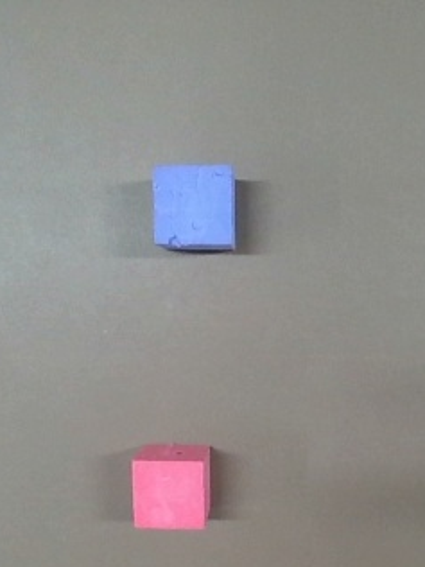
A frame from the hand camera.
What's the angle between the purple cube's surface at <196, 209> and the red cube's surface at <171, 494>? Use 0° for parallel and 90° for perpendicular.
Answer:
2°
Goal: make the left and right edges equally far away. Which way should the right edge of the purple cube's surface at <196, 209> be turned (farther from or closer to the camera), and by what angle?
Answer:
turn it 5° farther from the camera
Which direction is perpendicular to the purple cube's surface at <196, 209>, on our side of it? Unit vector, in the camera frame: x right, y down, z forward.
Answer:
(-0.06, -0.02, -1.00)
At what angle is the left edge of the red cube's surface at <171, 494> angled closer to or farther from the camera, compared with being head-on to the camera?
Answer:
9° farther
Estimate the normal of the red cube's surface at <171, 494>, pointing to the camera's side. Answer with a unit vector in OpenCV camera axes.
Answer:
(-0.09, -0.01, -1.00)
